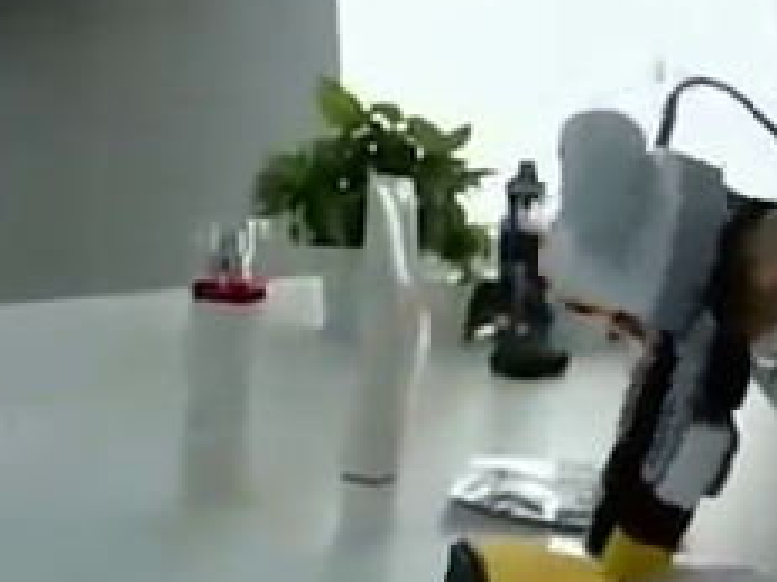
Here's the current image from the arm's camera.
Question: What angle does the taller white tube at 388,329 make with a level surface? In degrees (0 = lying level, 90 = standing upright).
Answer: 87 deg

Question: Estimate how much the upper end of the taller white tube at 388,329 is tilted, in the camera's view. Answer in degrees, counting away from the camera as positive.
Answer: -5

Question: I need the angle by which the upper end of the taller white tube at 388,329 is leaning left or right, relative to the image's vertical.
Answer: 4 deg right

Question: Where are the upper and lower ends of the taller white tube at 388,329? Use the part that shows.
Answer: 394,173 and 370,484

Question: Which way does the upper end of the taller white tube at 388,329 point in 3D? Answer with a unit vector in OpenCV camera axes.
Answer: (0.05, -1.00, -0.03)

